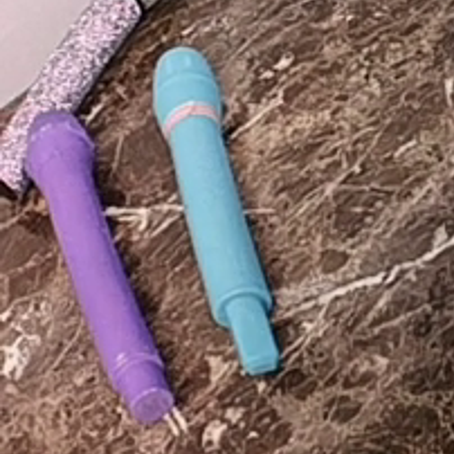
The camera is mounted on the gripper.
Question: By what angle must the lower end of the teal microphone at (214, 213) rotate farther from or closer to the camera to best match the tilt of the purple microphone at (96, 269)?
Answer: Turn it 2 degrees closer to the camera

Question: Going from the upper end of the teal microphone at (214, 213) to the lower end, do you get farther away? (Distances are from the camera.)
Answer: No

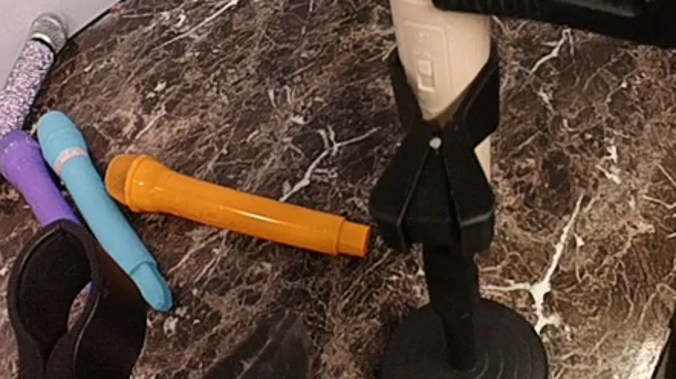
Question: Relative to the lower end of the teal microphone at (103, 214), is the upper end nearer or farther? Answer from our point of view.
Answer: Farther

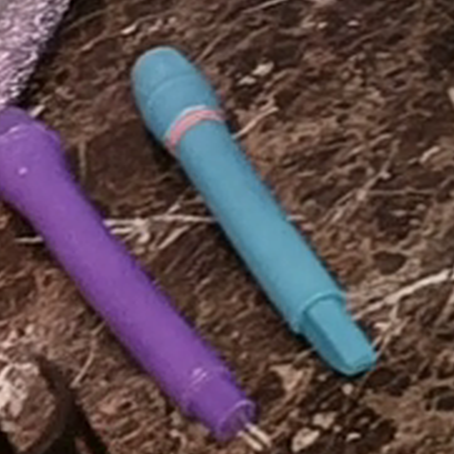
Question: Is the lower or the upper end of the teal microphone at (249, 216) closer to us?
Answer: Lower

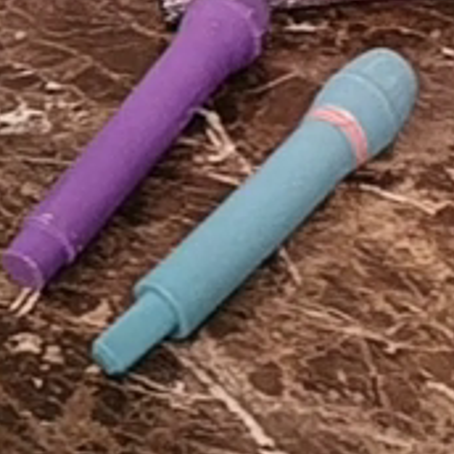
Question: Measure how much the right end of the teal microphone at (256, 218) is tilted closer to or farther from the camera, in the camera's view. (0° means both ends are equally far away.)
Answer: 33 degrees farther

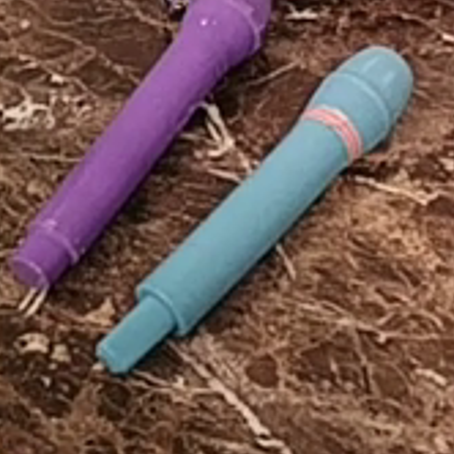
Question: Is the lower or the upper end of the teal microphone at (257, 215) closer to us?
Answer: Lower

